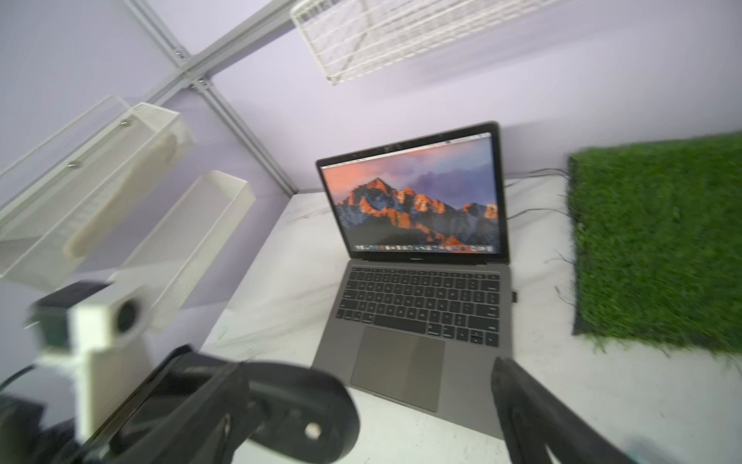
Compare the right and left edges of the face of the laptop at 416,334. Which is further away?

The left edge.

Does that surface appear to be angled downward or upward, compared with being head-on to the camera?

Upward.

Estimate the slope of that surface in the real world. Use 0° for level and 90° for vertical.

2°.

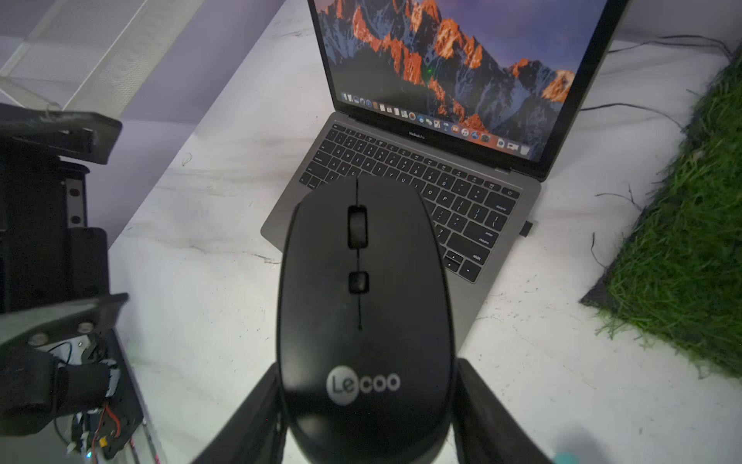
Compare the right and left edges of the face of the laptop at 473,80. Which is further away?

The left edge.

